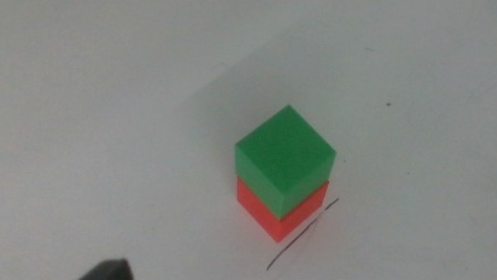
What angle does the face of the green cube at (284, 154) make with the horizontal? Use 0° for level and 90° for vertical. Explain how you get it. Normal (right, down, forward): x=-0.07, y=-0.33, z=-0.94
Up: x=-0.02, y=-0.49, z=-0.87
Result: 10 degrees
